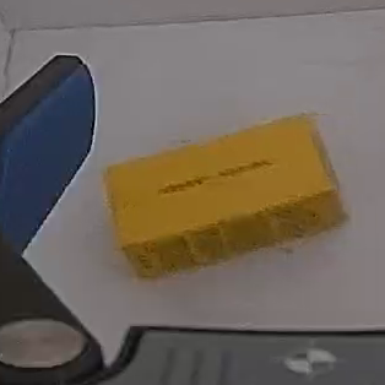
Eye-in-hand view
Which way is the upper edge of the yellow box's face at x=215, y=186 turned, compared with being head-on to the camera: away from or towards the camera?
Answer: Away from the camera
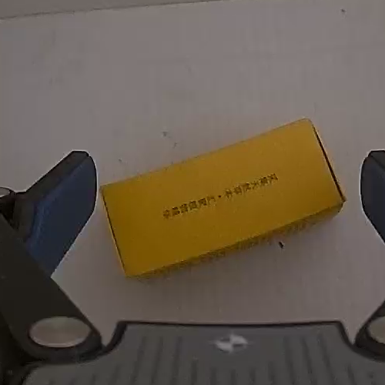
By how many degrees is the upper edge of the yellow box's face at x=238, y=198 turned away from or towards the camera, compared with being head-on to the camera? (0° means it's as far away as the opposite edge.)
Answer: 6° away from the camera
